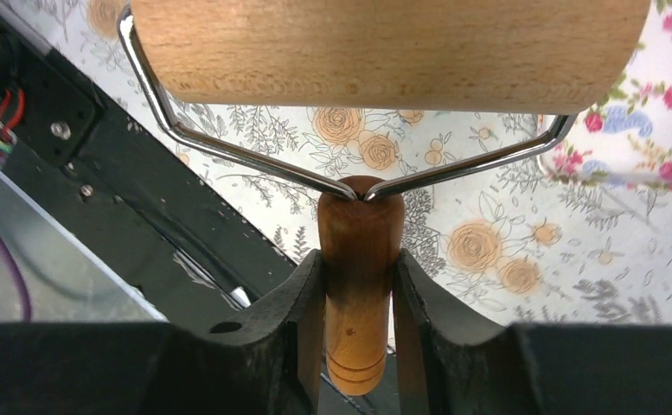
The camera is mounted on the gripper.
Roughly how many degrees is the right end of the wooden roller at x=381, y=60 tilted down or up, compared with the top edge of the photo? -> 1° down.
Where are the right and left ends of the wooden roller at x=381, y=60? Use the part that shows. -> x=633, y=65 and x=141, y=58
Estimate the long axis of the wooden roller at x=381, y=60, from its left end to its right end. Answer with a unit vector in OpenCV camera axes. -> x=1.00, y=0.02, z=-0.09
